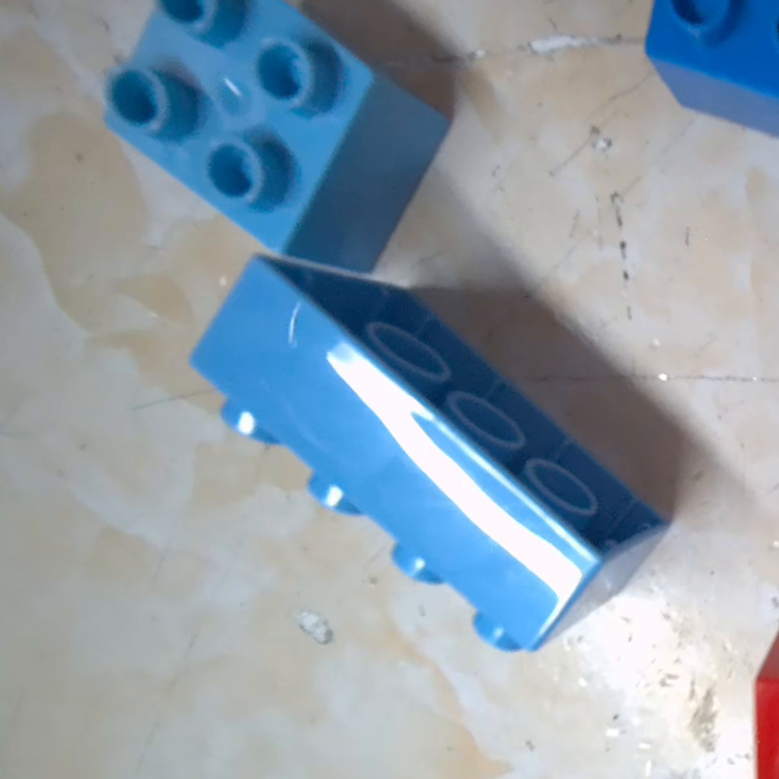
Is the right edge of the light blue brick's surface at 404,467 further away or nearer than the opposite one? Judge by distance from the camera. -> Nearer
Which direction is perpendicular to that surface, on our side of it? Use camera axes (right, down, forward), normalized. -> [-0.58, 0.00, -0.82]
